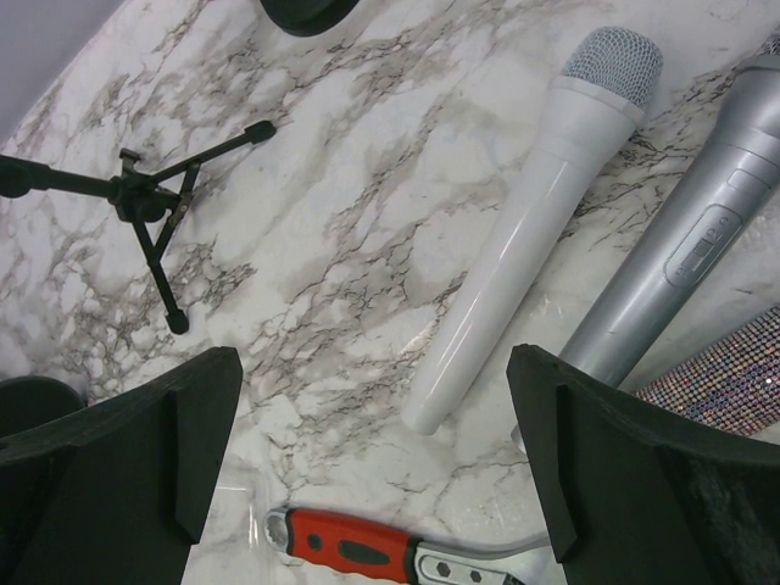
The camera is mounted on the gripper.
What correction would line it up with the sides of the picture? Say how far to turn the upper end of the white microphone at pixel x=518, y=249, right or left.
Turn it 29° left
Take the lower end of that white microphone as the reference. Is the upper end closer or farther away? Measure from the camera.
Closer
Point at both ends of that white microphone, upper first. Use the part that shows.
x=637, y=34 and x=416, y=431
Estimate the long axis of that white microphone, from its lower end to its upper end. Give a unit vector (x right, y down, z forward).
[0.40, -0.85, -0.33]
